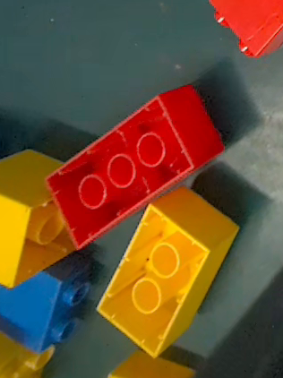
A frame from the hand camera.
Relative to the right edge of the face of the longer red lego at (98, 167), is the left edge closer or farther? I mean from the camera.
farther
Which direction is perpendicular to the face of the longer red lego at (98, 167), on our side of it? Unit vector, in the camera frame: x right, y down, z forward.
(-0.63, 0.18, -0.75)
